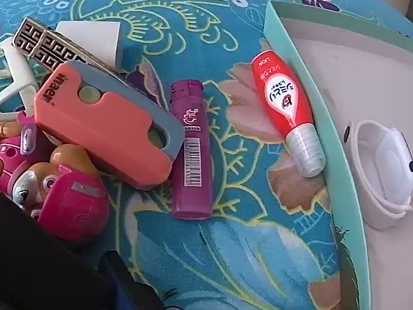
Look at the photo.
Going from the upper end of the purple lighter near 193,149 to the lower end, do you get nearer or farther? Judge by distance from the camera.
Nearer.

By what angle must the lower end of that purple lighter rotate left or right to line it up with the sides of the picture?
Turn it 1 degree left.

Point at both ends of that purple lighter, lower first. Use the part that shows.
191,219 and 190,79

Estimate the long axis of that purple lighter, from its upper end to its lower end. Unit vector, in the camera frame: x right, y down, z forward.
(0.01, 0.85, -0.52)

